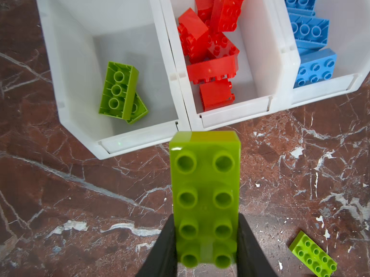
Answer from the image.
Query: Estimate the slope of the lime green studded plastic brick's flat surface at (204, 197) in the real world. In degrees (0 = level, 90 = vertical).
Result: 15 degrees.
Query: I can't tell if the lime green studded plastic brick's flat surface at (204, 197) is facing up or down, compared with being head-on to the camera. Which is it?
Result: Down.
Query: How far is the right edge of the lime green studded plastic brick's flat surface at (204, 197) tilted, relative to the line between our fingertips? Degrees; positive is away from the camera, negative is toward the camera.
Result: 0
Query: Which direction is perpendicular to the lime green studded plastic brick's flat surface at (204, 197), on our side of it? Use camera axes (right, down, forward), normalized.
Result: x=-0.12, y=0.23, z=-0.97
